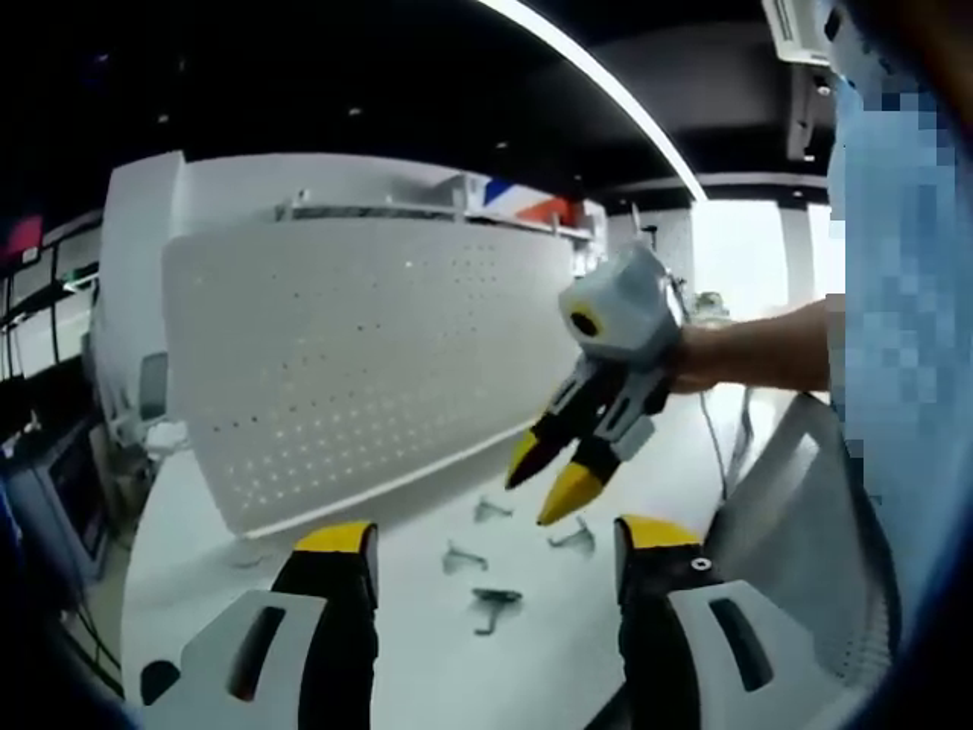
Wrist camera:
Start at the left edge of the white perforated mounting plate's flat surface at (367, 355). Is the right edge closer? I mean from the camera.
No
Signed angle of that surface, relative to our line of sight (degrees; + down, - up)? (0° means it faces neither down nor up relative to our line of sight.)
5
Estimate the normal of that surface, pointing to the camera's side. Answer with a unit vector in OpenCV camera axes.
x=0.67, y=0.12, z=-0.73
